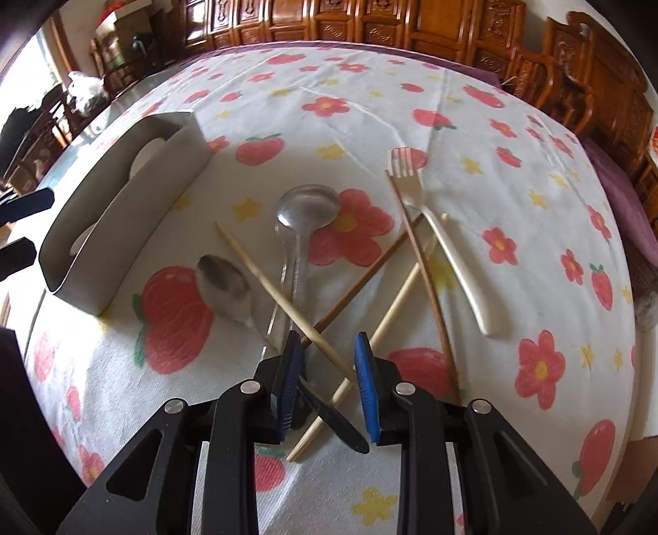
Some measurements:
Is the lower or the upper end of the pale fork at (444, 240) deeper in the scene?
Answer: Upper.
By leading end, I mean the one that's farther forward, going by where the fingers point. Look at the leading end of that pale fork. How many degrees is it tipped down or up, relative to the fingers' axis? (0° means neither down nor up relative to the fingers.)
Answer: 49 deg up.
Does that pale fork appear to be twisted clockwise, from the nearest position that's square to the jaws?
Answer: No.
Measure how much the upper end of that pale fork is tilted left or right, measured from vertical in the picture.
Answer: 31 deg left.
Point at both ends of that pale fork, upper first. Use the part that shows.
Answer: (385, 153) and (492, 334)
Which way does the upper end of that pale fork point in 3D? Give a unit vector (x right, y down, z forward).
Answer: [-0.30, -0.84, 0.45]
